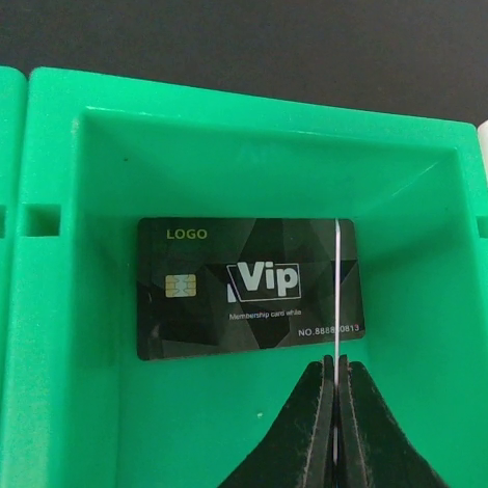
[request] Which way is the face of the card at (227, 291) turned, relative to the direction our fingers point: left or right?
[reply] right
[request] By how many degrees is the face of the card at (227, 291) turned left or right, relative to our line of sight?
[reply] right by 6 deg
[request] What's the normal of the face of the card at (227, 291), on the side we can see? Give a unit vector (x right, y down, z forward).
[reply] (0.14, -0.24, -0.96)
